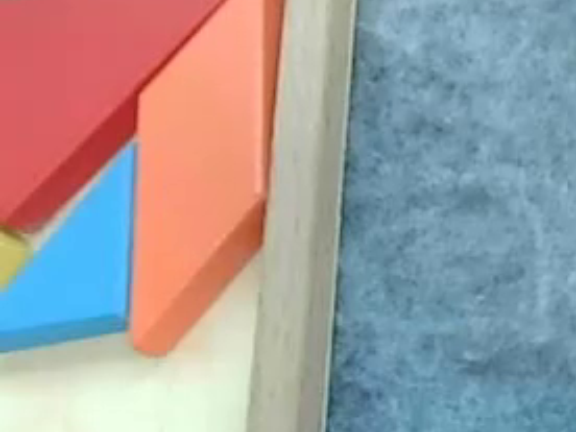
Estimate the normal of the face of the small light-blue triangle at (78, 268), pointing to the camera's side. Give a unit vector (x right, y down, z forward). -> x=-0.54, y=-0.32, z=-0.78
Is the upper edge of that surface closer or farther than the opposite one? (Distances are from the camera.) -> farther
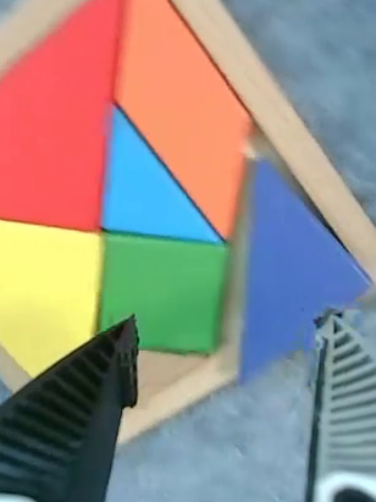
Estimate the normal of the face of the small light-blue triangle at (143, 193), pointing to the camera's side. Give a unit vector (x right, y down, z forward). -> x=-0.06, y=0.30, z=-0.95
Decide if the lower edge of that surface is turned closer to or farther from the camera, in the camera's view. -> farther
